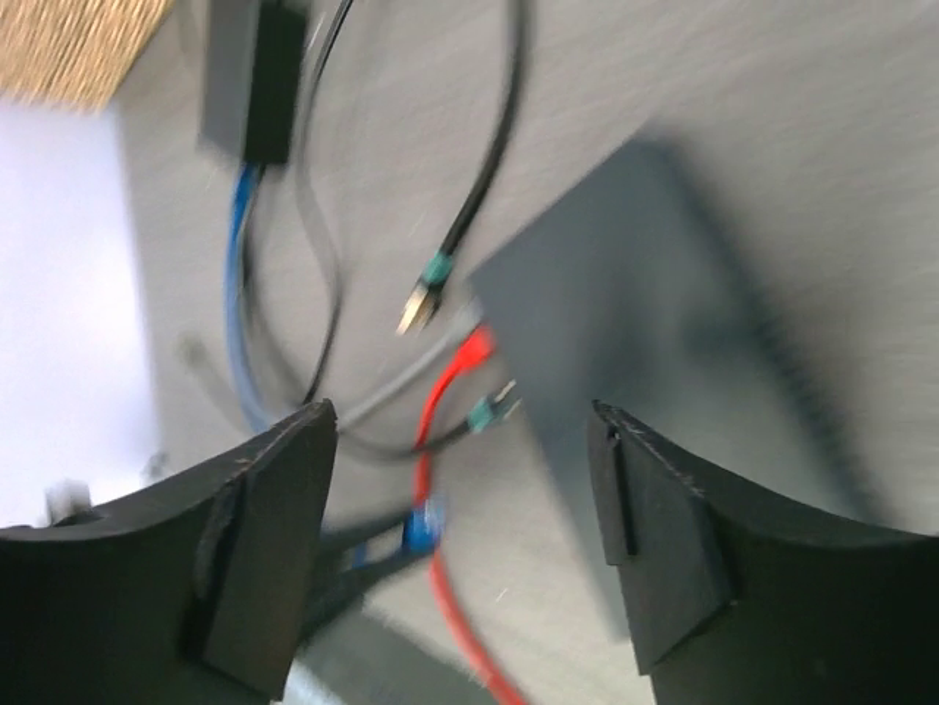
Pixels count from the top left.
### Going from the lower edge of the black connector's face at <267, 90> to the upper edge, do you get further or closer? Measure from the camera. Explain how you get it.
Normal (right, down, forward): [0.68, 0.51, -0.53]
Result: Closer.

